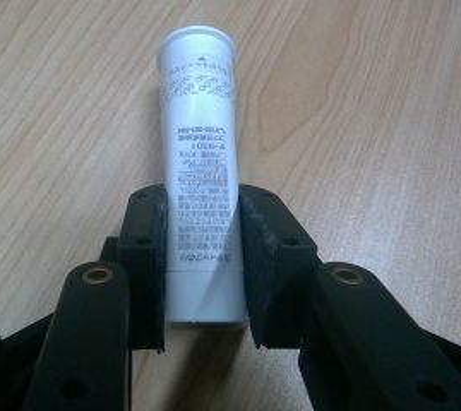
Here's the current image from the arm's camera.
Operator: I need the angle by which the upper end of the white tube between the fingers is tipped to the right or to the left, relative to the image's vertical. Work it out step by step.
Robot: Ends: upper (194, 26); lower (207, 324)
Result: left by 3°
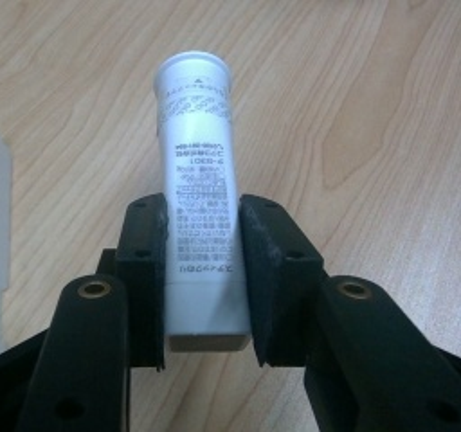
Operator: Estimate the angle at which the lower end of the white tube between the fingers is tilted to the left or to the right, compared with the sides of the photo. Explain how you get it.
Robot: Ends: lower (212, 350); upper (188, 51)
Result: right by 5°
